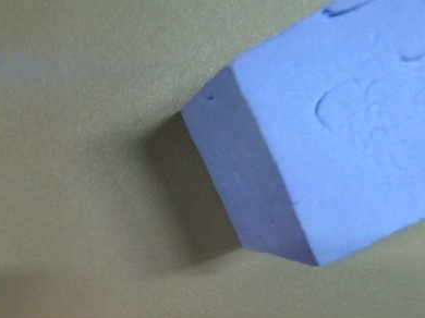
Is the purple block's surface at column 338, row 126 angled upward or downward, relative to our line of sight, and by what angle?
up by 10°
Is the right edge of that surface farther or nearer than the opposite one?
farther
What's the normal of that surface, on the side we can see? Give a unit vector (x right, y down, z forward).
(0.24, -0.11, -0.96)
